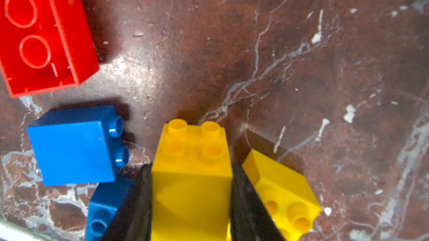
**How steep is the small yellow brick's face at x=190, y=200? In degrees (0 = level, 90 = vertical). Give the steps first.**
Normal (right, down, forward): x=0.07, y=0.43, z=-0.90
Up: x=0.03, y=0.50, z=-0.86
Result: 5 degrees

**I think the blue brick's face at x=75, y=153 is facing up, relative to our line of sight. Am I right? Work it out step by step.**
Normal (right, down, forward): x=0.04, y=0.50, z=-0.86
Result: nope

